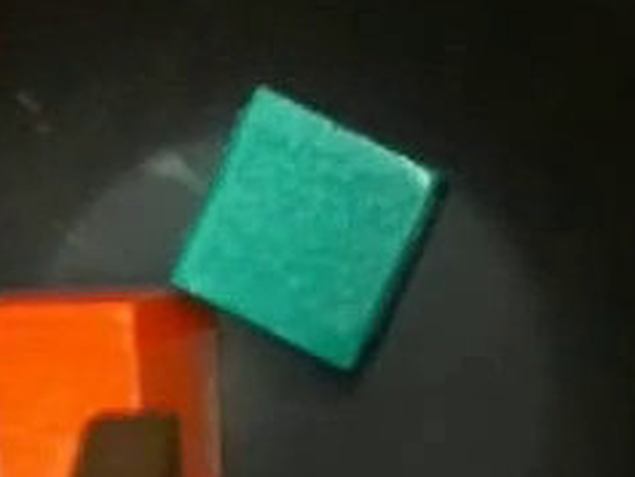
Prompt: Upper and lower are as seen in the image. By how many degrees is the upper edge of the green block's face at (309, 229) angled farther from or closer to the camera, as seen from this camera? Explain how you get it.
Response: Normal (right, down, forward): (-0.11, 0.06, -0.99)
Result: Closer by 3°

